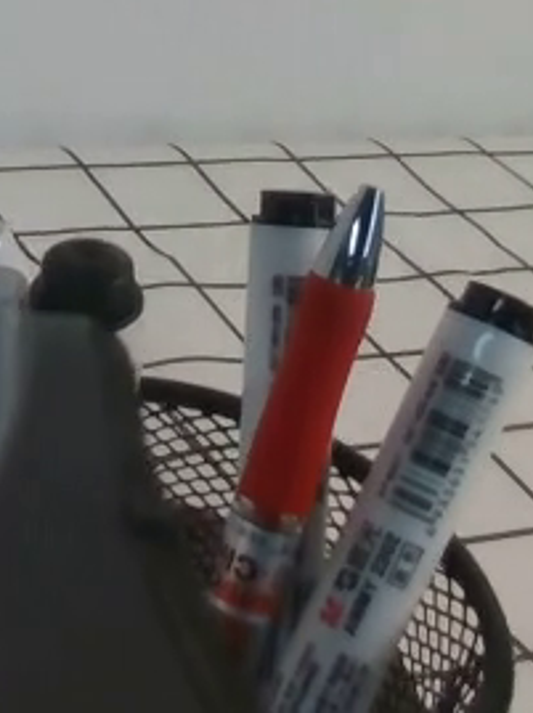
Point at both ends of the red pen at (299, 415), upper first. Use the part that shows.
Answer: (365, 185) and (231, 655)
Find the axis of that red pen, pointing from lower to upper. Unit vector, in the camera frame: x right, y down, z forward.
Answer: x=0.28, y=-0.94, z=-0.22
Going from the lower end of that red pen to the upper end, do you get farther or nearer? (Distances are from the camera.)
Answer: Nearer
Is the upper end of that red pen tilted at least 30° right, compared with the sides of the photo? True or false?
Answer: False
